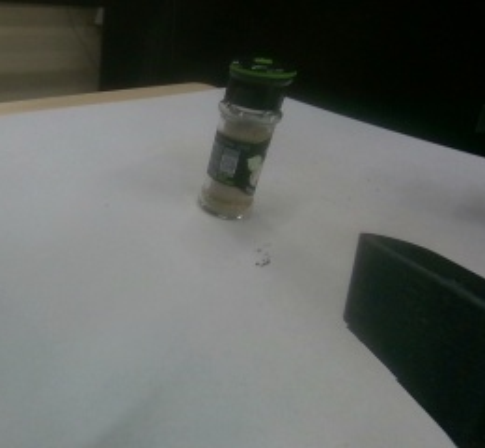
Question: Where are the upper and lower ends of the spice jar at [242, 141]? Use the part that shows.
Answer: [264, 58] and [223, 217]

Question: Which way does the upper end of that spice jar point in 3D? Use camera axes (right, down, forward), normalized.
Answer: x=0.24, y=-0.84, z=-0.49

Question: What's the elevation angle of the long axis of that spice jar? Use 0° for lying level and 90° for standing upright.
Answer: 87°

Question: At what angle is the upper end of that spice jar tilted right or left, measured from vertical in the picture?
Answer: 14° right

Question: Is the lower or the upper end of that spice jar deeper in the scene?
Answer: lower

